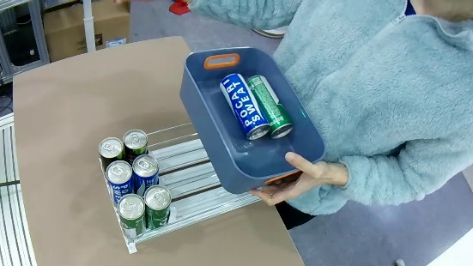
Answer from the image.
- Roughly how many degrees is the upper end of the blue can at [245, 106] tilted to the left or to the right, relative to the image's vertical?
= 28° to the left
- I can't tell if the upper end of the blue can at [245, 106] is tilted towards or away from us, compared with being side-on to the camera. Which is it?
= away from us
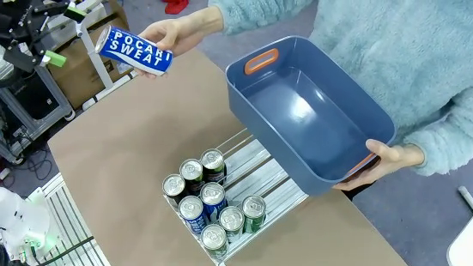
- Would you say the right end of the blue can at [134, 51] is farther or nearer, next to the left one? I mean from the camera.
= farther
